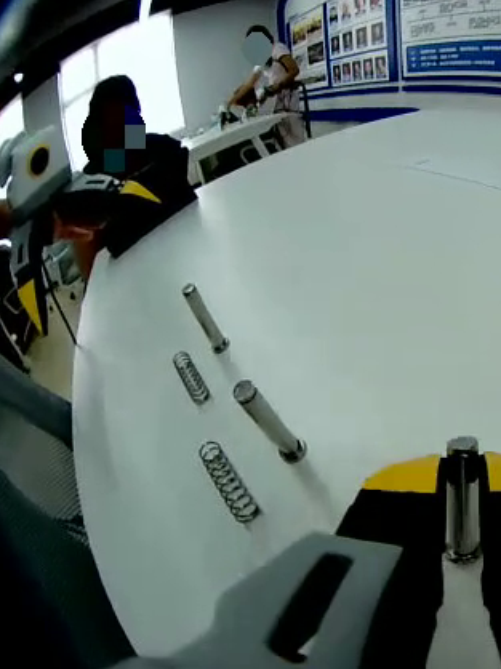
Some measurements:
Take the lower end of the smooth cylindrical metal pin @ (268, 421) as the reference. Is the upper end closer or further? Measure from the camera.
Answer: closer
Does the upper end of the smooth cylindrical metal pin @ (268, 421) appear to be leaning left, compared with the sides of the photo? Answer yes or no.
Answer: yes
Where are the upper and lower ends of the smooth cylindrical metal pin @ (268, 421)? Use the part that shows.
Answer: (237, 382) and (301, 458)
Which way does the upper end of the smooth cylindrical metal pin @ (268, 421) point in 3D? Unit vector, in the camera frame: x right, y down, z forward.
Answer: (-0.40, -0.69, -0.60)
